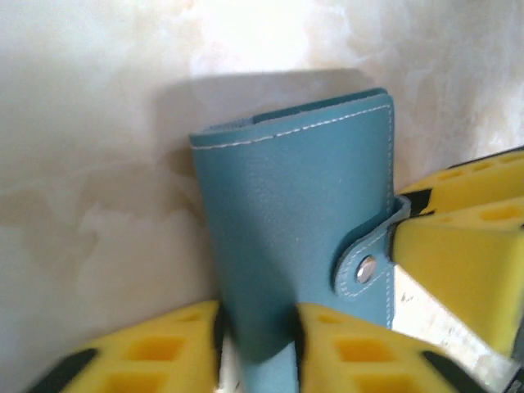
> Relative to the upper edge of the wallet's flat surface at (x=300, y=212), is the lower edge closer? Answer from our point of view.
no
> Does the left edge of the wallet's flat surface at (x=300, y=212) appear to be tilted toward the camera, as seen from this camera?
yes
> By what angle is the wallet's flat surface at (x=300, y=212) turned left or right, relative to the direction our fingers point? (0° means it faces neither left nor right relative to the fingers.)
38 deg right
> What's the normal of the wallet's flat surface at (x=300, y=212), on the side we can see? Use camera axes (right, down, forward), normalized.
[0.62, 0.20, -0.76]
